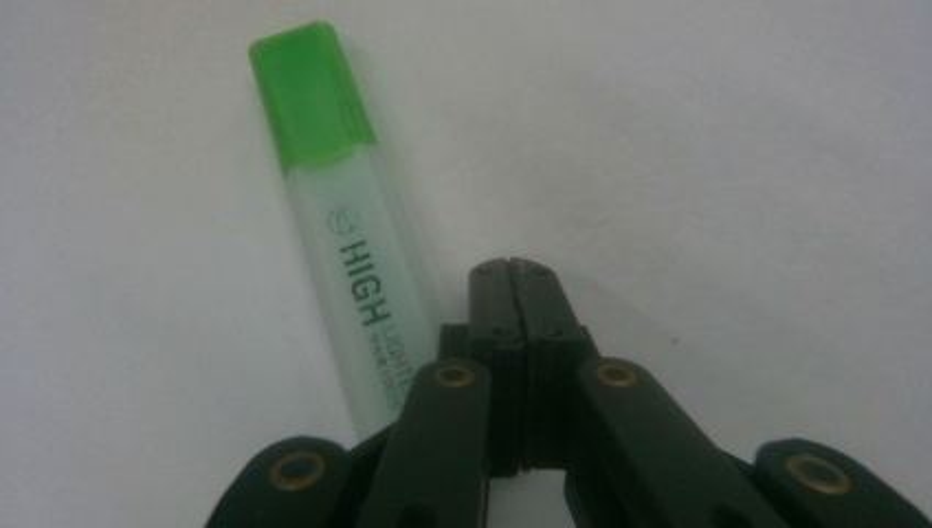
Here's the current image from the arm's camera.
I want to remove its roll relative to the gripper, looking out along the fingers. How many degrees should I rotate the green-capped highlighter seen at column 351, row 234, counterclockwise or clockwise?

Turn it 19 deg clockwise.

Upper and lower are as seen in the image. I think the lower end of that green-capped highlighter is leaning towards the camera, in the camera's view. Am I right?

Yes.

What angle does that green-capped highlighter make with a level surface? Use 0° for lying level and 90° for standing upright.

8 deg.

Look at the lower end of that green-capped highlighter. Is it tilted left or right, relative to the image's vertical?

Right.

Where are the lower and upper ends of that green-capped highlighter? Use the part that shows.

column 404, row 424 and column 294, row 25

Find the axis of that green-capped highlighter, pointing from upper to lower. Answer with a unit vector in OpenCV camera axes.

[0.29, 0.94, -0.14]

